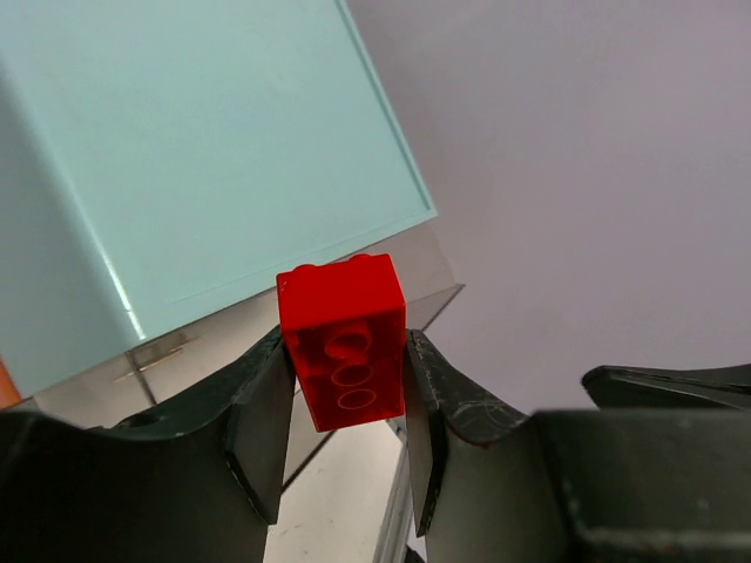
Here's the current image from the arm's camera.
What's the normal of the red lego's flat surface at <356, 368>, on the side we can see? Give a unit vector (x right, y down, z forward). x=0.19, y=0.69, z=-0.69
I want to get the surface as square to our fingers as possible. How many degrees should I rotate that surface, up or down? Turn it 5 degrees down
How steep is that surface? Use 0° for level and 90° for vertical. 77 degrees
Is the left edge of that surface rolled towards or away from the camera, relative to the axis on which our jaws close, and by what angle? 11 degrees towards the camera
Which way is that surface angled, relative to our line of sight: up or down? Down
